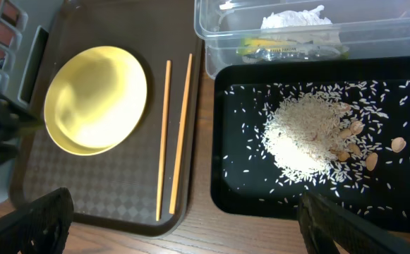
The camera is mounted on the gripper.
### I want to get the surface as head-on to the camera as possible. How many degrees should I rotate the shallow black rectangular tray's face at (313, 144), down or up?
turn it down by 10°

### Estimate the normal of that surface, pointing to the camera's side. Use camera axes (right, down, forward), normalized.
[-0.15, -0.24, -0.96]

